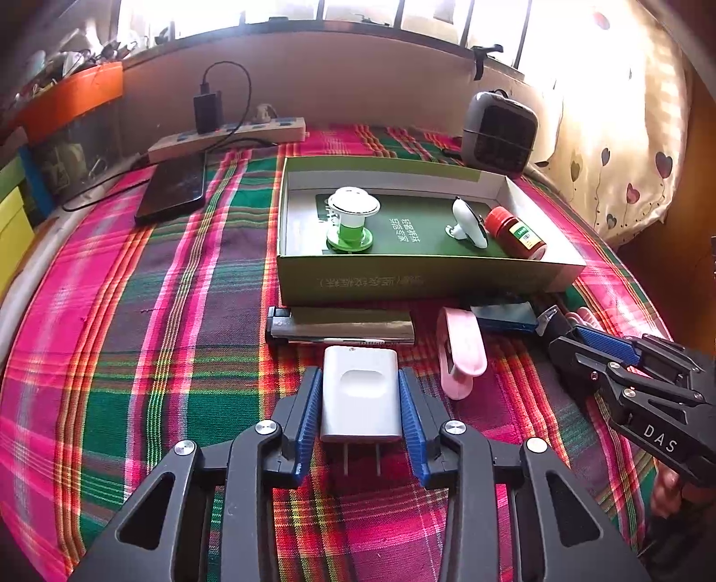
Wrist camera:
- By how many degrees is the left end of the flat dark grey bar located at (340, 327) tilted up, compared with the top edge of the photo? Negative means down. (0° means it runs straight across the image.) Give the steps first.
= Ends: left (266, 326); right (414, 327)
Result: 0
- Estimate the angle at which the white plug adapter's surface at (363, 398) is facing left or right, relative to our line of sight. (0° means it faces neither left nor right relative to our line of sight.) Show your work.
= Normal (right, down, forward): [0.10, -0.62, -0.78]
Result: Right by 7°.
